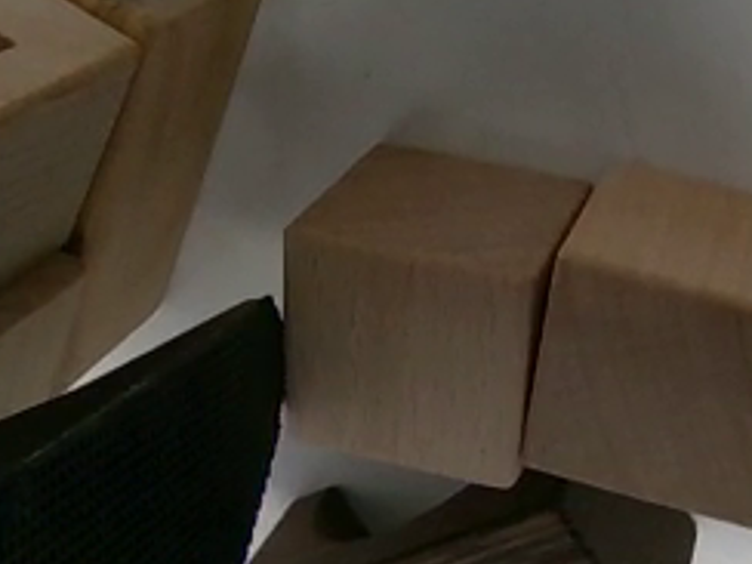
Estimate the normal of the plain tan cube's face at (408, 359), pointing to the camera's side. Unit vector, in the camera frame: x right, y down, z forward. x=-0.35, y=0.43, z=-0.83
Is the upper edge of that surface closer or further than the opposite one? closer
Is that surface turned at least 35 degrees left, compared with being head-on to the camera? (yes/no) no
